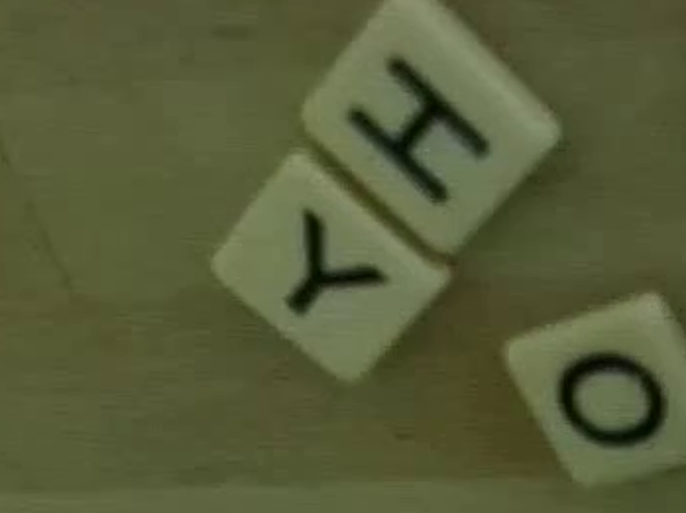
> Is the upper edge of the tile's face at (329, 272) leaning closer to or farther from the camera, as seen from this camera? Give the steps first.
Normal (right, down, forward): x=-0.43, y=0.39, z=-0.81
Result: closer to the camera
